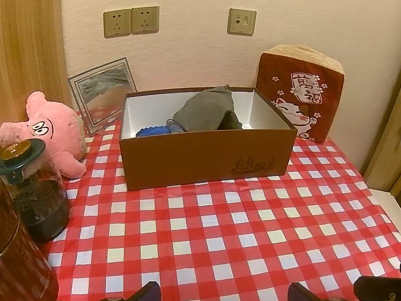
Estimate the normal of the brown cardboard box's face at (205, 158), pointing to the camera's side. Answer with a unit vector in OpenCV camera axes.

x=0.19, y=0.55, z=-0.82

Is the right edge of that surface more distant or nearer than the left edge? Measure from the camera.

more distant

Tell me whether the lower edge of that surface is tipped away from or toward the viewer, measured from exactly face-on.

away from the viewer

